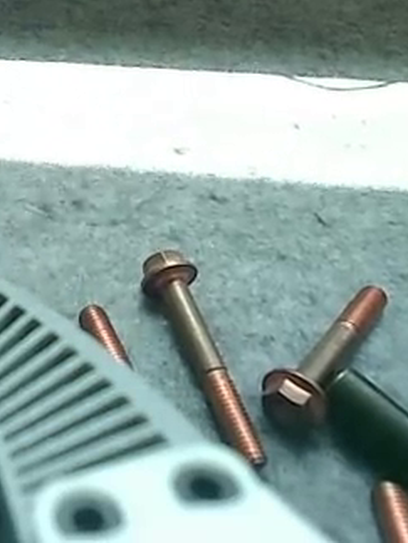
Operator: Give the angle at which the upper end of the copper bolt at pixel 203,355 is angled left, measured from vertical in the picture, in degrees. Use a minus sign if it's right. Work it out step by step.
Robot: Ends: upper 155,254; lower 256,468
Result: 25
